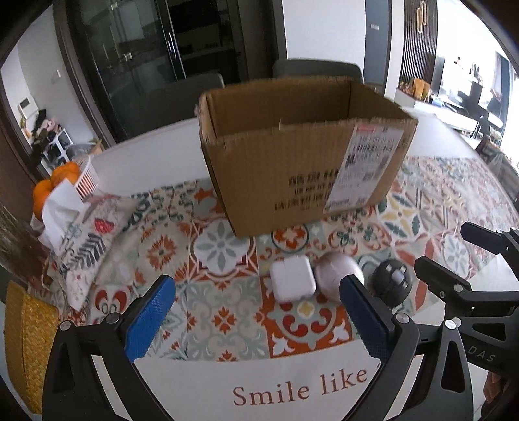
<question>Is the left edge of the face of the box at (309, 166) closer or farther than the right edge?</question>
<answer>Closer.</answer>
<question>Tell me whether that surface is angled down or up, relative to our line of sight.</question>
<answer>Down.</answer>
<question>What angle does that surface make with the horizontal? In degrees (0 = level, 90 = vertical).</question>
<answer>89 degrees.</answer>
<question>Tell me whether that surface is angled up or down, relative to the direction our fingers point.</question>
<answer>Down.</answer>
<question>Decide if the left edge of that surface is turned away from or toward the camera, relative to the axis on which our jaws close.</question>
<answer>Toward.</answer>
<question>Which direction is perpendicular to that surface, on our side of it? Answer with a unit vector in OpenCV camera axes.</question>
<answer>[0.21, 0.77, -0.60]</answer>
